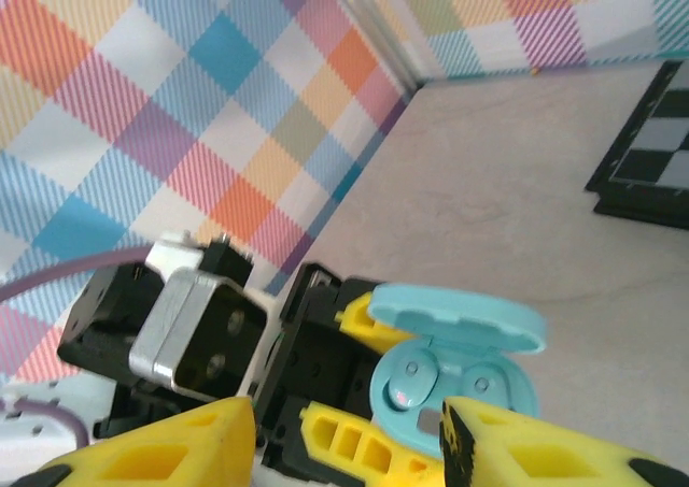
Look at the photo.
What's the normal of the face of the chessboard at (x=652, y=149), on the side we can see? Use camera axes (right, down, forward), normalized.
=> [-0.59, -0.54, -0.60]
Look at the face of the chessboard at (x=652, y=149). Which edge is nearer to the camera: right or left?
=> the right edge
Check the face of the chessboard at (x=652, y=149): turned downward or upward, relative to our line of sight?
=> upward
